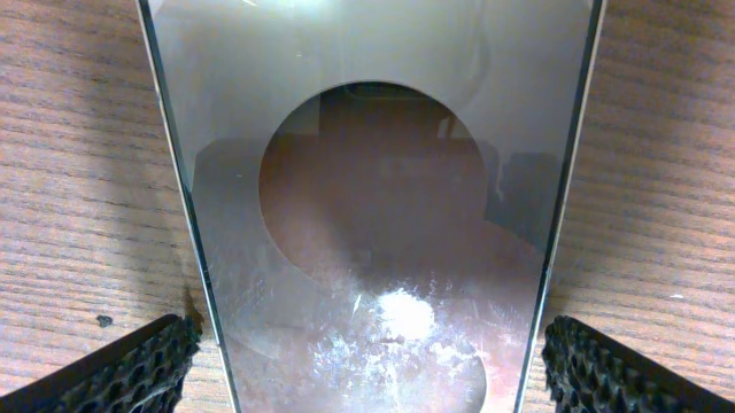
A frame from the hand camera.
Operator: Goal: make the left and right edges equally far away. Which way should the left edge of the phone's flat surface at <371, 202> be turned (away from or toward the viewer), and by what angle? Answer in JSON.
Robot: {"turn": "away", "degrees": 1}
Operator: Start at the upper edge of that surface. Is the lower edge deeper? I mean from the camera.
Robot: Yes
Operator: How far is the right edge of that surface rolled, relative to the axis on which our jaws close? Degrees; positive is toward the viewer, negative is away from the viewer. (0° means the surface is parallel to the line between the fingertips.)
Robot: -1
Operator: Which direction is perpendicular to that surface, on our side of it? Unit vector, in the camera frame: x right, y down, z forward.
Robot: [0.01, 0.38, -0.93]
